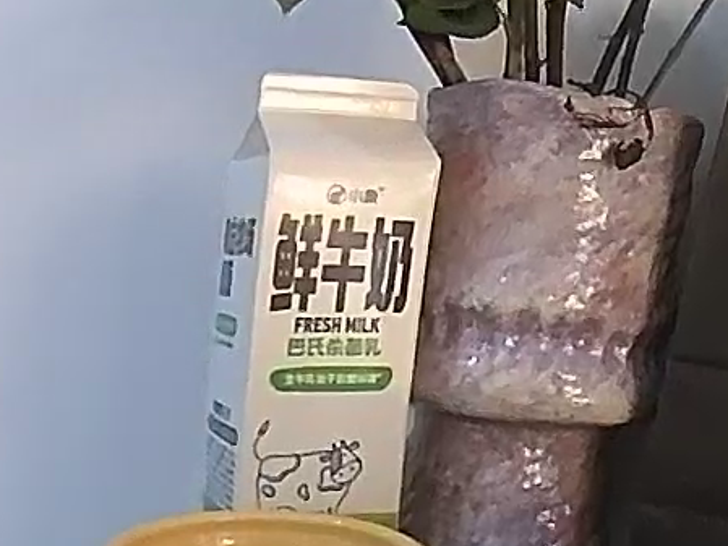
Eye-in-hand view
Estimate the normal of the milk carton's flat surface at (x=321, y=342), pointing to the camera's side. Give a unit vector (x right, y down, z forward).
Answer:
x=0.32, y=0.04, z=-0.95
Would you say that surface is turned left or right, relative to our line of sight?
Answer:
right
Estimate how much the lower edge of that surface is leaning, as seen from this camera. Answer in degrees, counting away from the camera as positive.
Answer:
5
